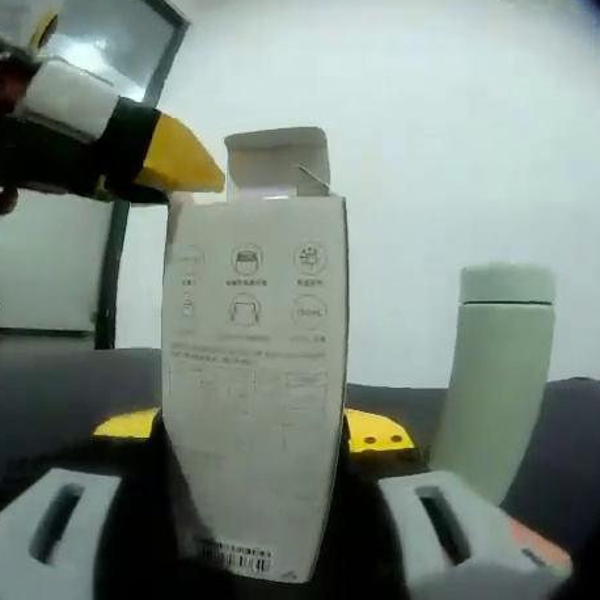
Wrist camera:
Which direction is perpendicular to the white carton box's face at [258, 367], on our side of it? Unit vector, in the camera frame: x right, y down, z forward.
(-0.07, -0.06, -1.00)

